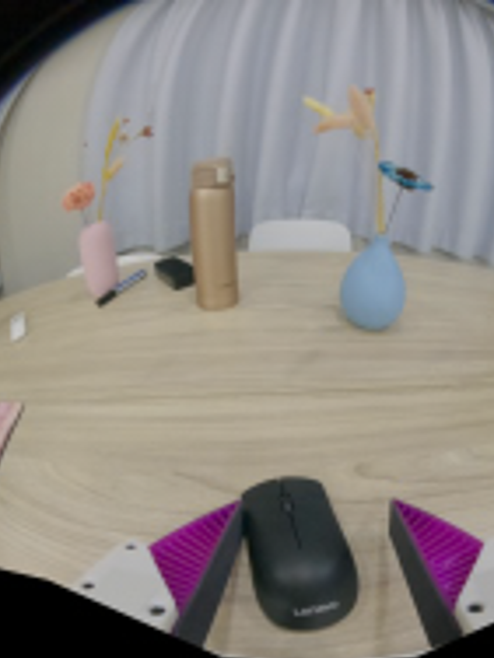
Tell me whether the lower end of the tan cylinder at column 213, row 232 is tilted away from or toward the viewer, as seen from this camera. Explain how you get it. Ends: lower column 219, row 308; upper column 212, row 159
Axis, upper to lower (right, down, forward): x=0.07, y=0.87, z=0.49
Result: away from the viewer
